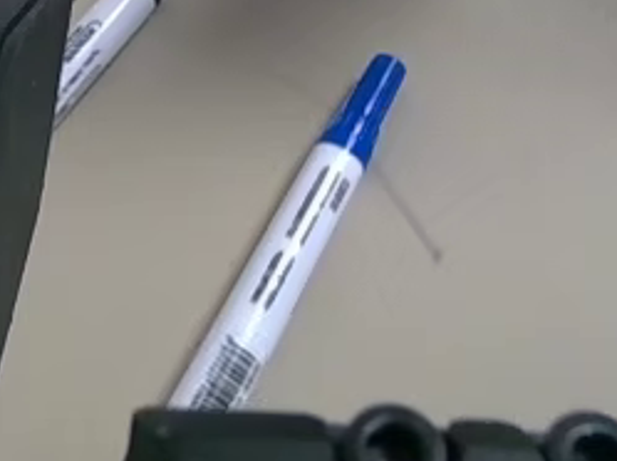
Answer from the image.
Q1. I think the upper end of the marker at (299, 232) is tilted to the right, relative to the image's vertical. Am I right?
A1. Yes

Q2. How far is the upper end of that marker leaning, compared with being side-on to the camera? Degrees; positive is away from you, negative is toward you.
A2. 26

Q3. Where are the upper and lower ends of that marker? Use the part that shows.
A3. (392, 56) and (197, 423)

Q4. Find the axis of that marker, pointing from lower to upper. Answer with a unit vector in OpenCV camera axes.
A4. [0.43, -0.80, 0.42]

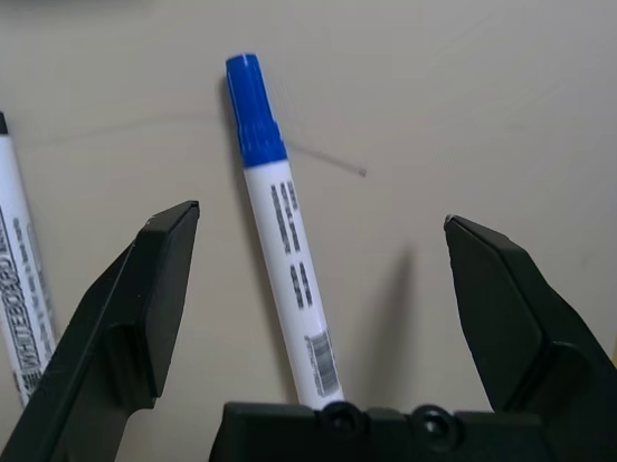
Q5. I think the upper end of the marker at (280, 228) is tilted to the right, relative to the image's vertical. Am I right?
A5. No

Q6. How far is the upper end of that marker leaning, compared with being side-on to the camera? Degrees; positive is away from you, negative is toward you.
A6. -8

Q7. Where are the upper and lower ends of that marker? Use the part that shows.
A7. (239, 55) and (324, 408)

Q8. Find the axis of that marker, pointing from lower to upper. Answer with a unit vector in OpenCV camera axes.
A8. [-0.23, -0.96, -0.14]

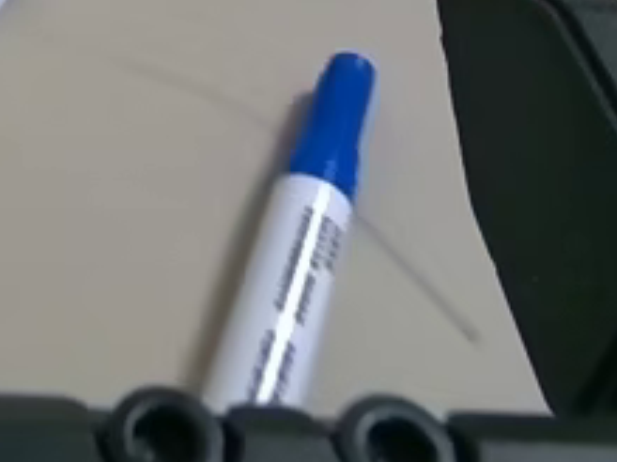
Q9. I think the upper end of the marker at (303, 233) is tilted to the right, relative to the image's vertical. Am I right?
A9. Yes

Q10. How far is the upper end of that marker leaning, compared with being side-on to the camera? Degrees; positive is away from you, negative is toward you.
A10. 38

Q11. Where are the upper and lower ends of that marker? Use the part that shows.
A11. (358, 56) and (244, 421)

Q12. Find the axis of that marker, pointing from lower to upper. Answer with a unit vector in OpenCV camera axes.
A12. [0.26, -0.76, 0.60]

